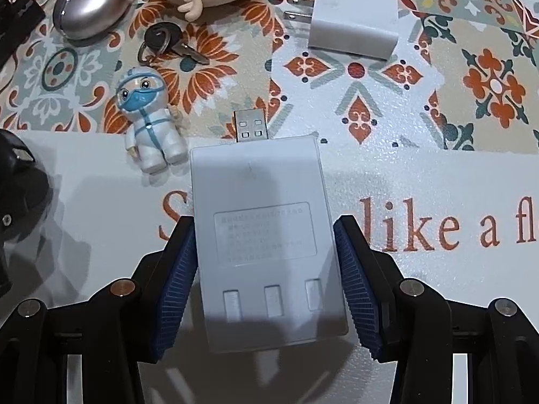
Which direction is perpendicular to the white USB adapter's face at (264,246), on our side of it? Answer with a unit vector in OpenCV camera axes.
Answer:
[-0.01, -0.17, -0.99]
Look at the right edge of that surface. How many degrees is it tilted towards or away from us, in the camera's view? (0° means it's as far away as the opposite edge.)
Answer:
1 degree towards us
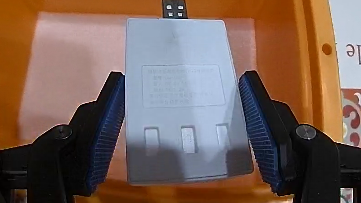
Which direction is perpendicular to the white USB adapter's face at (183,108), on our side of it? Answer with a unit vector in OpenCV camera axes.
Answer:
[0.05, -0.20, -0.98]
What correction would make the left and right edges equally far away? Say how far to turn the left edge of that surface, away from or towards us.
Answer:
turn it 3 degrees away from us
